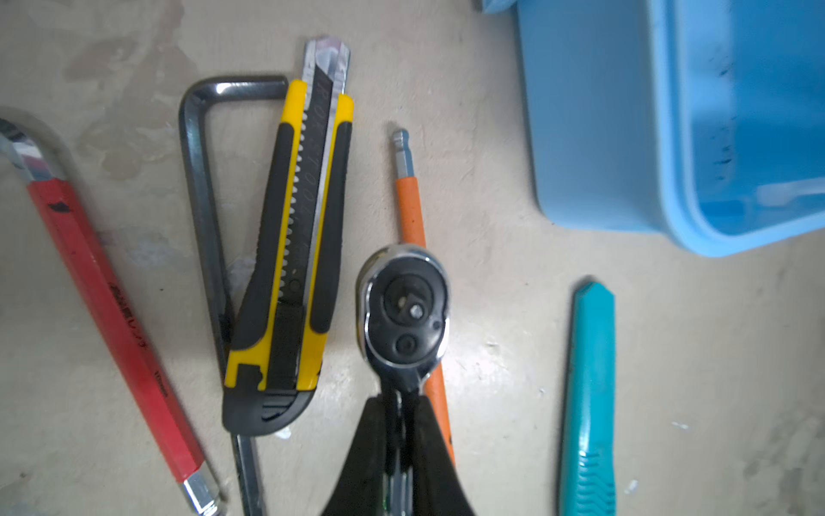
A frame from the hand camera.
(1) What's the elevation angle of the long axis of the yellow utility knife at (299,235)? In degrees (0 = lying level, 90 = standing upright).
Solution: 3°
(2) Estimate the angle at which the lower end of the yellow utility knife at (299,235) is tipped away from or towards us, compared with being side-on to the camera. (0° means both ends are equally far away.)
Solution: 0°
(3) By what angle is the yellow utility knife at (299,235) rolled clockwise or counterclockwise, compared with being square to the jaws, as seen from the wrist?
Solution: 12° CW
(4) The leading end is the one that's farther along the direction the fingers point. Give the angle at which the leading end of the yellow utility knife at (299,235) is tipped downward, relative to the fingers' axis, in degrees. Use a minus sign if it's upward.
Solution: -63
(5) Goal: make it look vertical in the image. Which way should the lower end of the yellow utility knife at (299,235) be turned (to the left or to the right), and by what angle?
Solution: Turn it 10° right
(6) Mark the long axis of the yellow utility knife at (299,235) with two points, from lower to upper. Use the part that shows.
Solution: (265,435) and (333,38)
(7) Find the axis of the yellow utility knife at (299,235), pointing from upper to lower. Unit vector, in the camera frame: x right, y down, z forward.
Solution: [-0.18, 0.98, 0.00]
